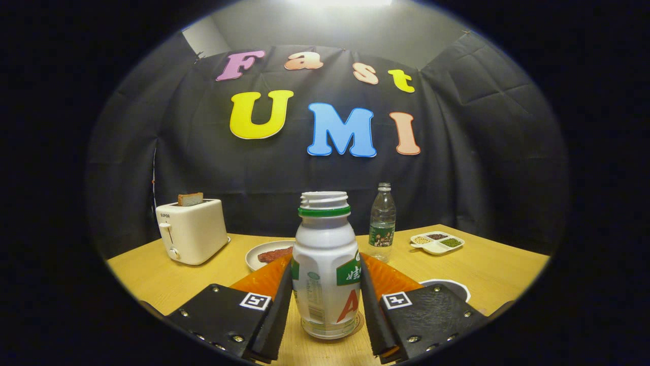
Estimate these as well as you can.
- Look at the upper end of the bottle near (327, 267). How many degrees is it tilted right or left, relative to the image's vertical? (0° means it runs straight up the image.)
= 6° left
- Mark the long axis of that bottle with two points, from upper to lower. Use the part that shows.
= (320, 191) and (335, 339)
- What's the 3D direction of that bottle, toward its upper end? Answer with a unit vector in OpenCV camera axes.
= x=-0.07, y=-0.98, z=0.17
